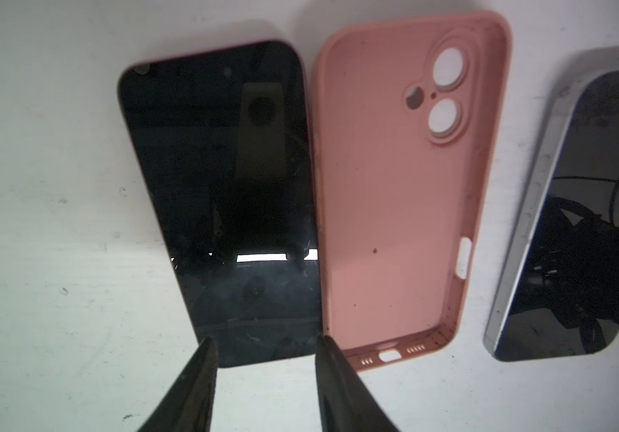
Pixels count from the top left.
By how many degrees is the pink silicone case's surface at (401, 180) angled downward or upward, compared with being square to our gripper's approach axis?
6 deg up.
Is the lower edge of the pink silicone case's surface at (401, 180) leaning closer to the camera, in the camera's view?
Nope.
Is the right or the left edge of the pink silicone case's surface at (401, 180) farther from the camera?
Right.
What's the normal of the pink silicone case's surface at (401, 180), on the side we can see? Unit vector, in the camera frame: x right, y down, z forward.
x=0.17, y=0.36, z=-0.92
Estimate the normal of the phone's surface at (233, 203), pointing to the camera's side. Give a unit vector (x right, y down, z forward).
x=0.17, y=0.36, z=-0.92
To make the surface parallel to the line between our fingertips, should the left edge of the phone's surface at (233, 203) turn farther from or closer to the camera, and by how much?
Turn it 1 deg farther from the camera.
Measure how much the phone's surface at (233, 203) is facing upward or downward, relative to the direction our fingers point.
6 deg up.
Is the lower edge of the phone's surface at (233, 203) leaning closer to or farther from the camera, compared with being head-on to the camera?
Farther.
